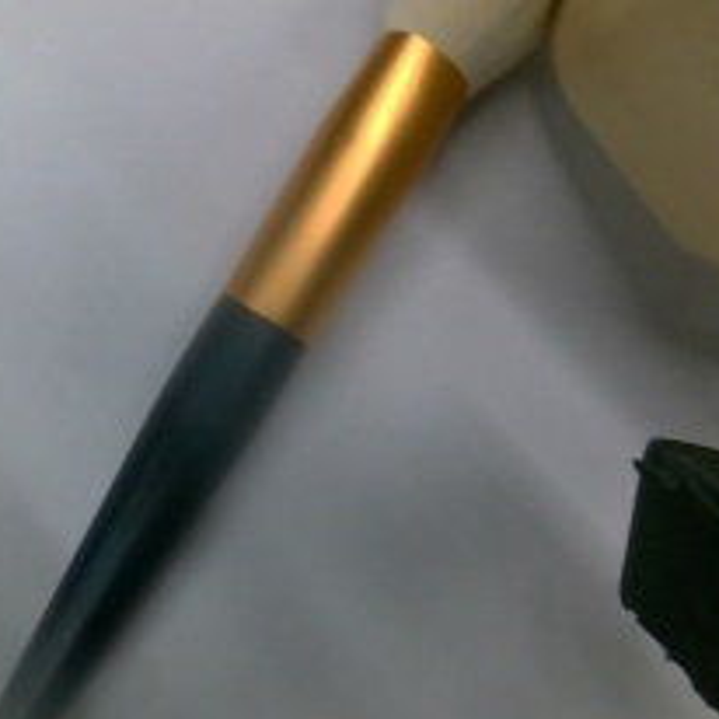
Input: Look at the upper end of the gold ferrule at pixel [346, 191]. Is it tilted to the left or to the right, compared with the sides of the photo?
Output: Right.
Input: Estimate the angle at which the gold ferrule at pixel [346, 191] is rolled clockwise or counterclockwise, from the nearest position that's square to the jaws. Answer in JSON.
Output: {"direction": "CW", "degrees": 30}
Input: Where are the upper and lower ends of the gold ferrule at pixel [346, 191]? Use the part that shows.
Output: [432, 46] and [269, 320]
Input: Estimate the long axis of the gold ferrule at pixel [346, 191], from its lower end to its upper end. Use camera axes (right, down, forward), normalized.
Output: x=0.52, y=-0.85, z=0.01
